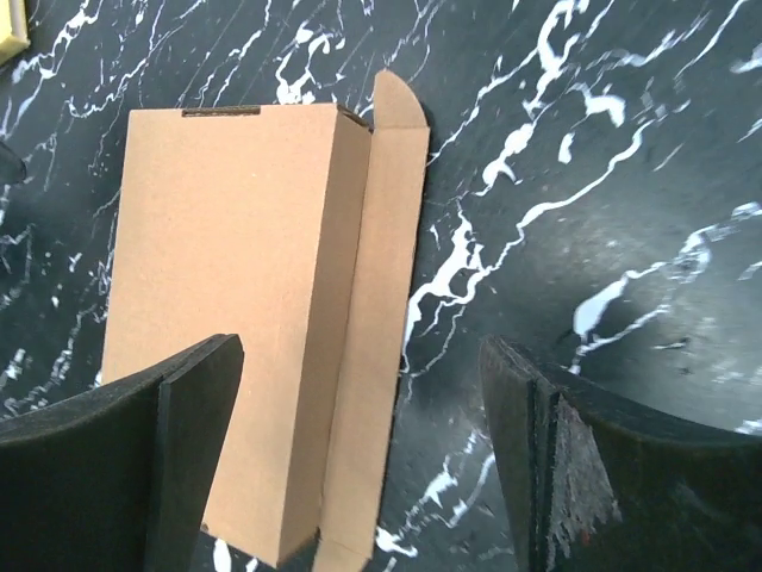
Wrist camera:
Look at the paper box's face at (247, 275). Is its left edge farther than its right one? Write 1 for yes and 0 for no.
1
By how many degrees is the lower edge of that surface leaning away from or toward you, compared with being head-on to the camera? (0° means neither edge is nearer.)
toward me by 2 degrees
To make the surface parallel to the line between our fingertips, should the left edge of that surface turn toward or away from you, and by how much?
turn it toward me by 26 degrees
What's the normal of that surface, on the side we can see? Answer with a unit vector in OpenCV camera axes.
[-0.41, -0.01, -0.91]
